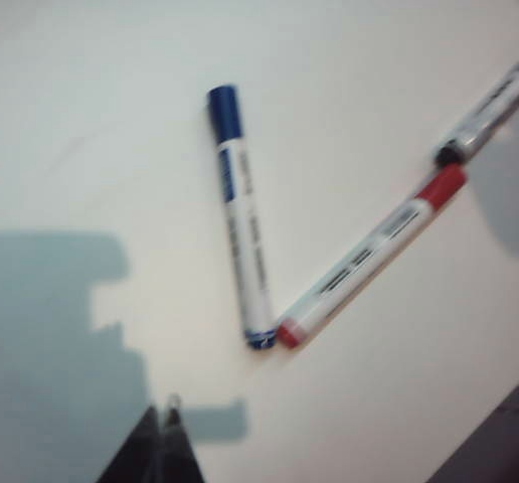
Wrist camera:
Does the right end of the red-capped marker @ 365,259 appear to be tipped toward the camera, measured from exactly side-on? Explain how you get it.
Ends: right 461,168; left 280,339
Axis, left to right (right, down, forward): [0.72, -0.63, 0.29]
Result: No

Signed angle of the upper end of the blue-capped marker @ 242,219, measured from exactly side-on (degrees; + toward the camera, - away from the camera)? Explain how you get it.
Ends: upper 221,86; lower 263,348
Axis, lower to upper (right, down, forward): [-0.16, -0.99, 0.04]
Result: -6

